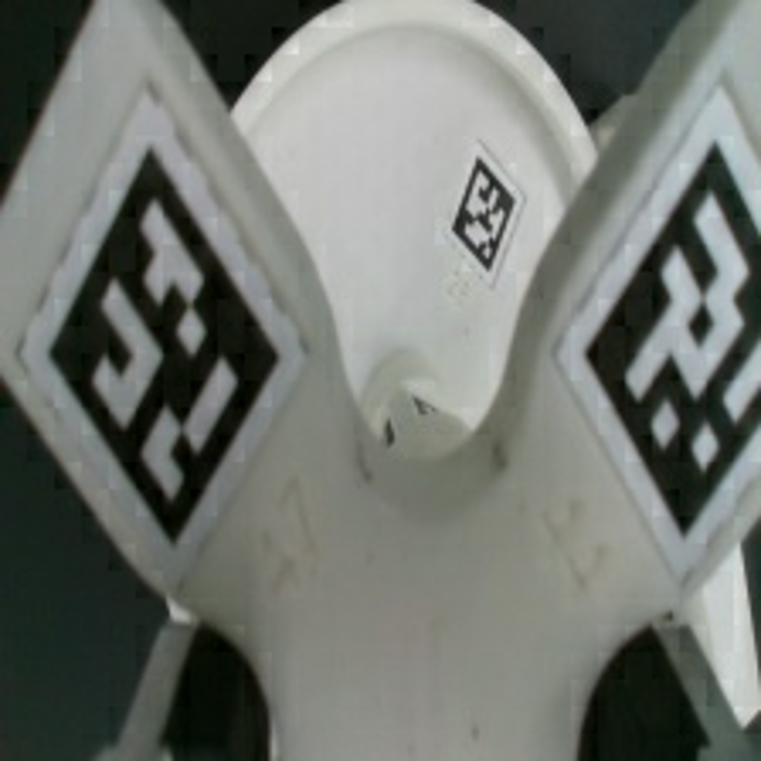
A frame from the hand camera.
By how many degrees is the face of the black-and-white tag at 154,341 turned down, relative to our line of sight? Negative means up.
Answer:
20
